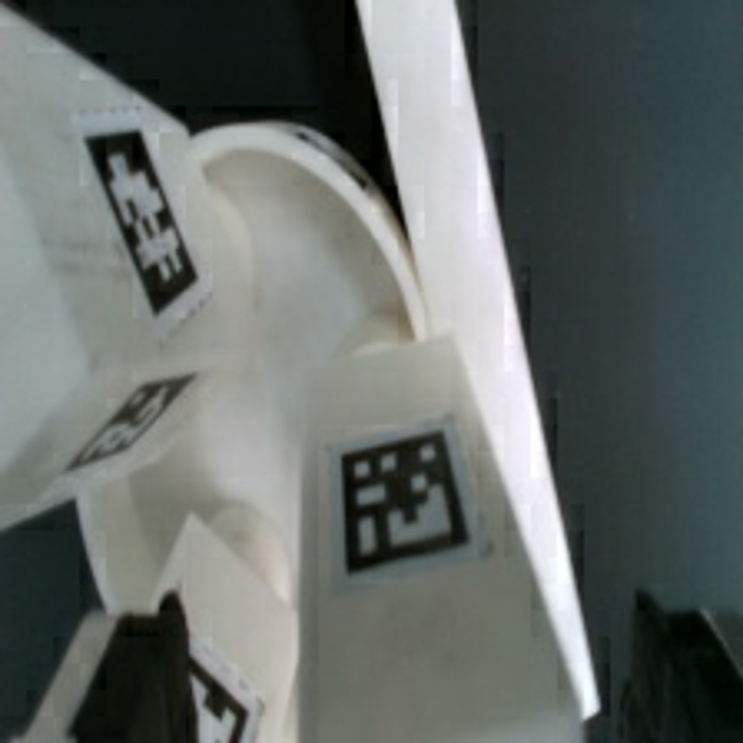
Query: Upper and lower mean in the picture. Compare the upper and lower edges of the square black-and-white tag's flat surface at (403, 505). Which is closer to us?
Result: the lower edge
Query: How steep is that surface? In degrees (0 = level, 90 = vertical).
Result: 78 degrees
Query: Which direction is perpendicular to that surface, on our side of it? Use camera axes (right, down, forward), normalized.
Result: [-0.13, -0.87, -0.47]
